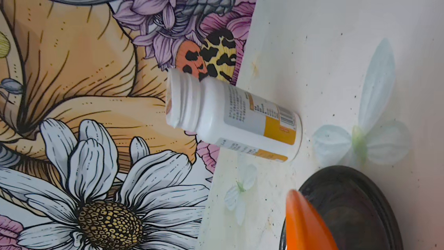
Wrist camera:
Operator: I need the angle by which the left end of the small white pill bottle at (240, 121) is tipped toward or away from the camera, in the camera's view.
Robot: toward by 15 deg
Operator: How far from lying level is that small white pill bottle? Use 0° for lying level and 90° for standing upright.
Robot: 85 deg
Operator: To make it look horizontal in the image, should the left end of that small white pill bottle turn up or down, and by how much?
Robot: turn it down by 20 deg
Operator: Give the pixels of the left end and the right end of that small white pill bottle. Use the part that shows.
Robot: (165, 94) and (300, 143)
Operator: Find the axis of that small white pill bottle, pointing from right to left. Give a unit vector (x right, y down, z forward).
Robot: [-0.95, -0.23, -0.20]
